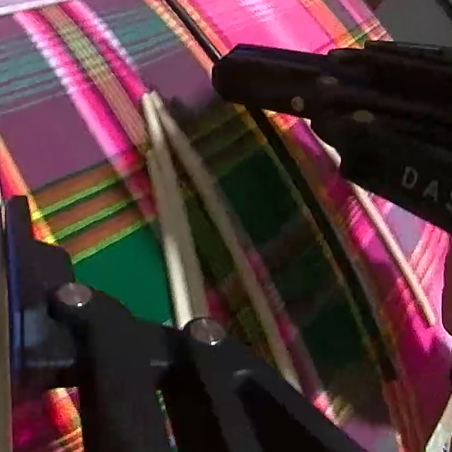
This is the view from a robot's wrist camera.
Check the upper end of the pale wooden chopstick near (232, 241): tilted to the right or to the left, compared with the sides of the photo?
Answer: to the left
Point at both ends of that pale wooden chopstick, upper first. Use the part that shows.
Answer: (151, 92) and (294, 393)
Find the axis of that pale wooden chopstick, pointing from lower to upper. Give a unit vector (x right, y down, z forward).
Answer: [-0.48, -0.88, 0.02]
